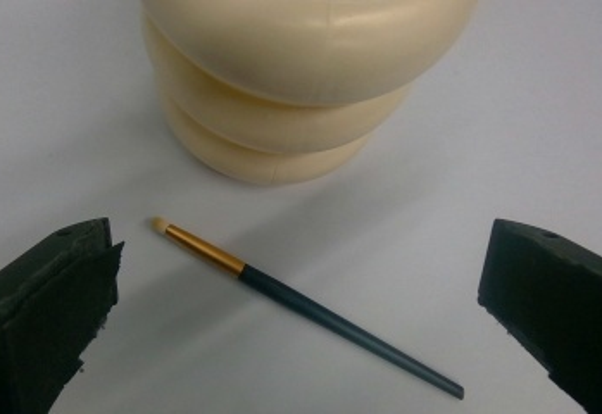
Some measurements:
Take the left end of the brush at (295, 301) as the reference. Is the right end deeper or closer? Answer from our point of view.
deeper
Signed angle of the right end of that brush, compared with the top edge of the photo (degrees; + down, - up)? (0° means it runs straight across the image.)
29
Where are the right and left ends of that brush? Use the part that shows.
(464, 395) and (153, 220)
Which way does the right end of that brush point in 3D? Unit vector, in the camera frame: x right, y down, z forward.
(0.86, 0.50, 0.12)
